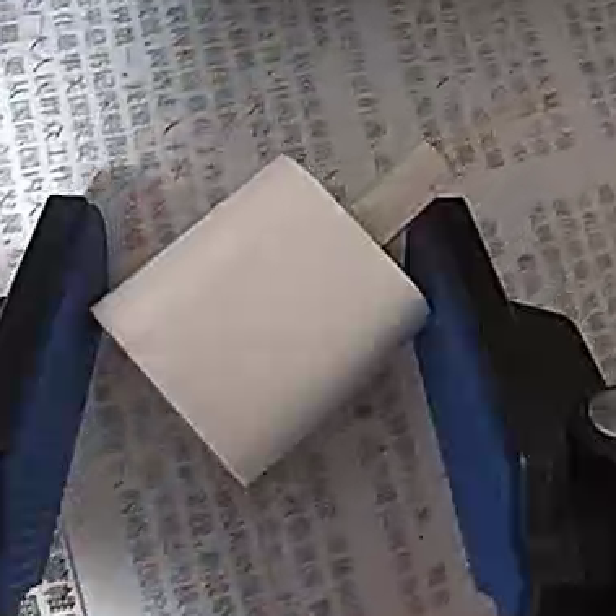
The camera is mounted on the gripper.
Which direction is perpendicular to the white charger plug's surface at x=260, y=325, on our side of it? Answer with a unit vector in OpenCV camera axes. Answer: (0.09, -0.13, -0.99)
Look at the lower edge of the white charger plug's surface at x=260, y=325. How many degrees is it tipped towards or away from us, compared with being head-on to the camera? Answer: 7° towards.
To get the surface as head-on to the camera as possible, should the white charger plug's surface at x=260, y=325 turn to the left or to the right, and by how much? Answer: Turn it 3° left.
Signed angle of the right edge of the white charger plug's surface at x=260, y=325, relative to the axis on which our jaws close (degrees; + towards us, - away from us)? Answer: -2
